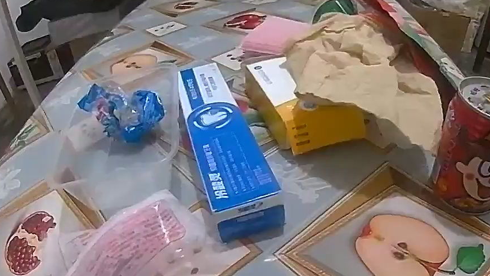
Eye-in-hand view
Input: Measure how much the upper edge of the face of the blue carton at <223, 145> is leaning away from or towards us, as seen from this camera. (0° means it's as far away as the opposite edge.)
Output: 51° away from us
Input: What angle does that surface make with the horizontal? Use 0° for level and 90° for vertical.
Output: 1°
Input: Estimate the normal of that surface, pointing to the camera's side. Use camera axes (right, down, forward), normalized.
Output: x=-0.08, y=-0.78, z=-0.62
